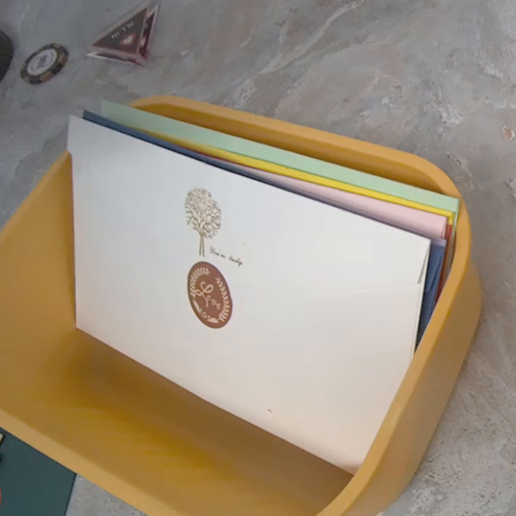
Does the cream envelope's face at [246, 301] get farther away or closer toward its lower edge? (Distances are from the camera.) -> farther away
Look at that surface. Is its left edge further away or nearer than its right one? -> further away
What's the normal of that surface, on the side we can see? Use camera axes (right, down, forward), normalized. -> (-0.72, 0.11, -0.69)
